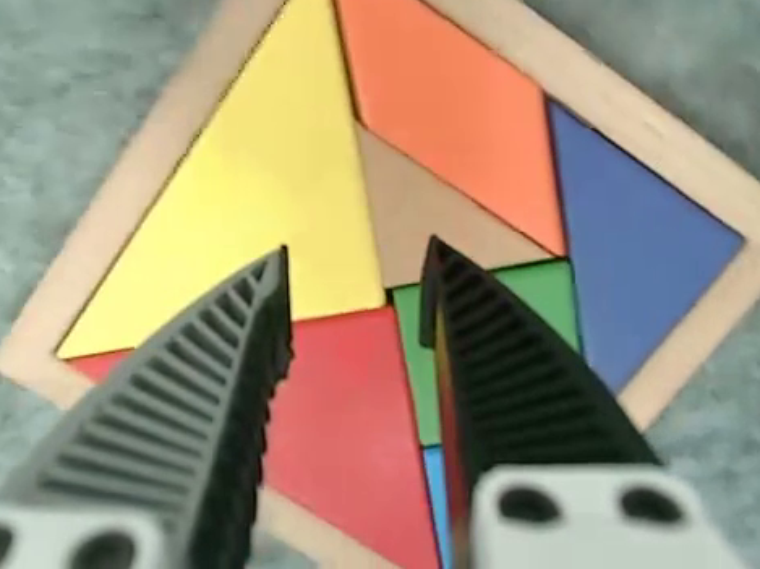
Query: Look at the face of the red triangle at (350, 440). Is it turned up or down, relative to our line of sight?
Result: down
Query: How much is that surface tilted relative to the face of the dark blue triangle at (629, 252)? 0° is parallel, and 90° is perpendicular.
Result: 1°
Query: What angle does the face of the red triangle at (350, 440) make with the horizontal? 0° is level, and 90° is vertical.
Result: 1°
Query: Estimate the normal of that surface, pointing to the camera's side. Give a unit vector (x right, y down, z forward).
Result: [0.02, 0.41, -0.91]
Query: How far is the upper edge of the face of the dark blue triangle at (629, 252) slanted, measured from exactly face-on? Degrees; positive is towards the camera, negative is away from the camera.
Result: 22
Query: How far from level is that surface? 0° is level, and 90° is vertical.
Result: 1°
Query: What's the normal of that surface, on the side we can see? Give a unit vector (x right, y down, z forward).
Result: [0.02, 0.40, -0.92]
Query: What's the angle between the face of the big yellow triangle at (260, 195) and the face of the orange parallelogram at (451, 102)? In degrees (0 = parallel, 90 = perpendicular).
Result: 2°
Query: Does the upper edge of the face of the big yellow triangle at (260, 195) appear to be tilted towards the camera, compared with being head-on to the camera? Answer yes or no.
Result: yes
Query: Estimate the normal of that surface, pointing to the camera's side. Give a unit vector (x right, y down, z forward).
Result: [0.06, 0.36, -0.93]
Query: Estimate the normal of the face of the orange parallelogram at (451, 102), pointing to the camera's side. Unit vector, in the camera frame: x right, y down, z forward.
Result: [0.05, 0.39, -0.92]
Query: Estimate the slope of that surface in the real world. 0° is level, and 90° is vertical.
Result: 3°
